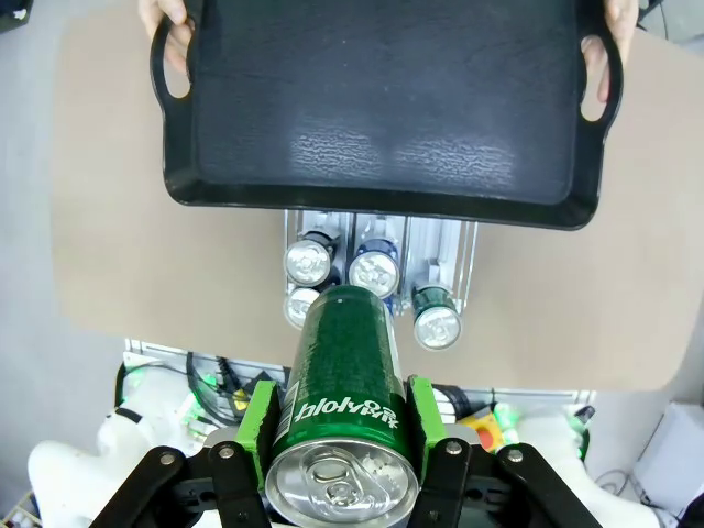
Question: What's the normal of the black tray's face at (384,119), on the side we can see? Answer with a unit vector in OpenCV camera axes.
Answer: [-0.09, 0.30, -0.95]

